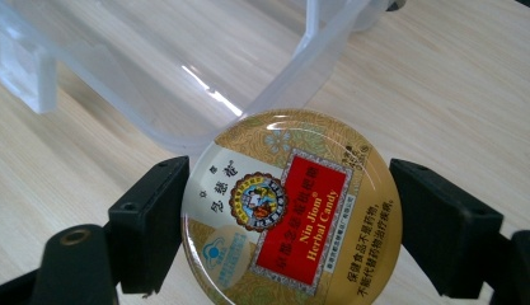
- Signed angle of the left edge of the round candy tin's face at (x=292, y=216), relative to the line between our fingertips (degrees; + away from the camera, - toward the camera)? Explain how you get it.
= Normal (right, down, forward): [0.04, -0.18, -0.98]
Line between the fingertips: [1.00, 0.01, 0.02]
Result: -1
